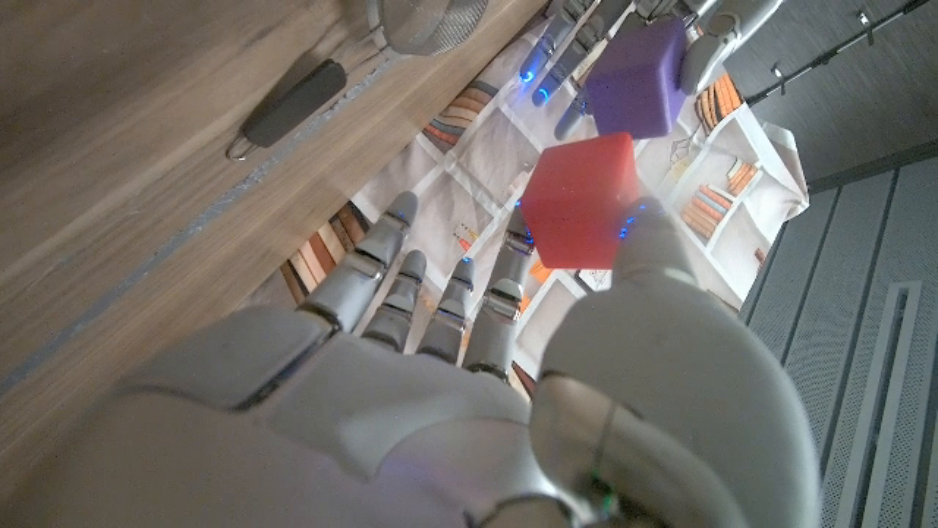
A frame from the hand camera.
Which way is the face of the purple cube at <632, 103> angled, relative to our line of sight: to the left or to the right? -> Left.
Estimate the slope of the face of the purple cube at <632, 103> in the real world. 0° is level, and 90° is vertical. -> 85 degrees.
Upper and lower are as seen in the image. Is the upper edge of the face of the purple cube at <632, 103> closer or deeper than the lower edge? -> Closer.
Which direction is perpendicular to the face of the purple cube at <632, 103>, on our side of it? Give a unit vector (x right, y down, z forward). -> (-0.53, 0.76, -0.37)
